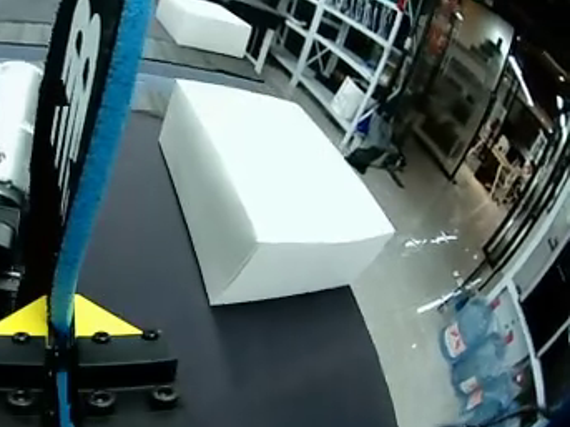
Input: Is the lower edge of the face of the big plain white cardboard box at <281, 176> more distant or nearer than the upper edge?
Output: nearer
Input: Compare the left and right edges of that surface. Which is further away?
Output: right
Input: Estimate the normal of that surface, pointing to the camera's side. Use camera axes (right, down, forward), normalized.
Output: [0.49, -0.68, -0.54]
